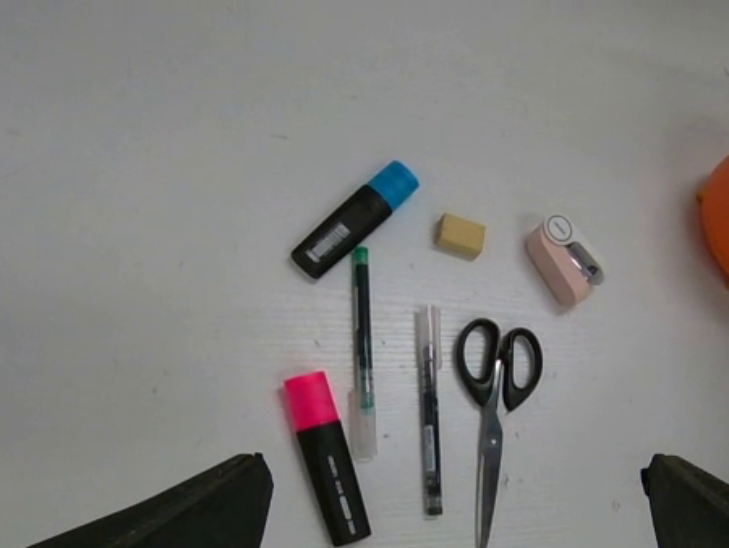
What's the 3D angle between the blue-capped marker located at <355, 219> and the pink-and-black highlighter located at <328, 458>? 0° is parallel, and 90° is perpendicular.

59°

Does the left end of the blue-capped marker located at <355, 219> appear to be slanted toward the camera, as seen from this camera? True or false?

true

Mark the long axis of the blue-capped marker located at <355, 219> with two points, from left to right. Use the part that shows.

<300, 268> and <410, 170>

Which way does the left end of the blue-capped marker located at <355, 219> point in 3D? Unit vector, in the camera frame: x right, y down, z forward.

x=-0.66, y=0.63, z=-0.40

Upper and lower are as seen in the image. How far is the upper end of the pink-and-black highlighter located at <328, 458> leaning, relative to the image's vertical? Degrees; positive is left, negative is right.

17

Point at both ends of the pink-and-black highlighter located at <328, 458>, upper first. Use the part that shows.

<302, 375> and <353, 542>

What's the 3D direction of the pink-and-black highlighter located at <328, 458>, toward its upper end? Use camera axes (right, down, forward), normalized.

x=-0.27, y=-0.92, z=0.29

